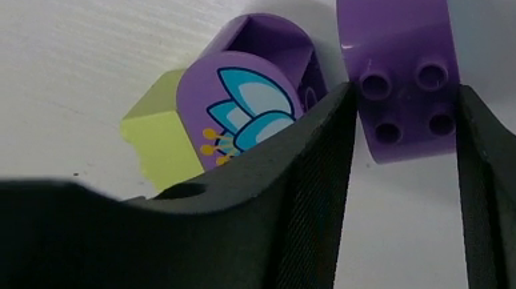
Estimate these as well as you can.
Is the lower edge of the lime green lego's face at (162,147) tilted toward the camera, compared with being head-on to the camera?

No.

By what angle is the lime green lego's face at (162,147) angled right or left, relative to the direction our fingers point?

1° left.

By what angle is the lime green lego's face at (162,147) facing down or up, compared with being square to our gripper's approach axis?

28° up.

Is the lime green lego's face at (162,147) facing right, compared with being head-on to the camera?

No.

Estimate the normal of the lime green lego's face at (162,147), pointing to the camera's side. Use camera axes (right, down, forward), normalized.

(-0.30, 0.57, -0.77)

